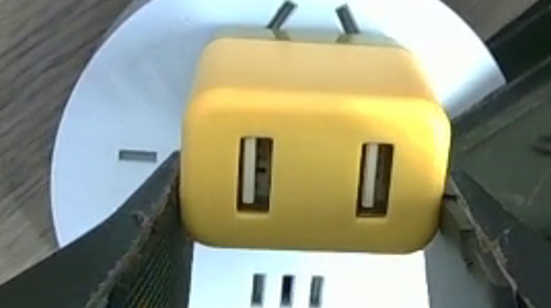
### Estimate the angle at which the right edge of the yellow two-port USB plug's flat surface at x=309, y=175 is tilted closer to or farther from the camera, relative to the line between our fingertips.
2° farther

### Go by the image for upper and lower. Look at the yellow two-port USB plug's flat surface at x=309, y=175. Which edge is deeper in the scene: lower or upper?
Lower

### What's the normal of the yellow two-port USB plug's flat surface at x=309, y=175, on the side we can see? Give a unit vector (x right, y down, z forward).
[-0.03, 0.43, -0.90]

